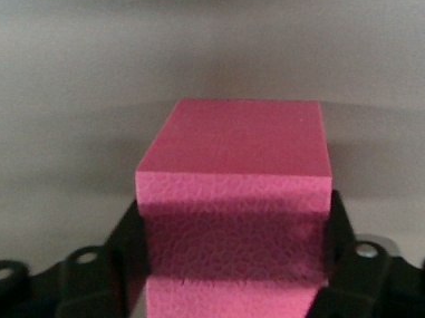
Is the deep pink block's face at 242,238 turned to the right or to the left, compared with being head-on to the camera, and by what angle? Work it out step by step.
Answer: Normal (right, down, forward): x=-0.13, y=0.44, z=-0.89
Result: Left by 5 degrees
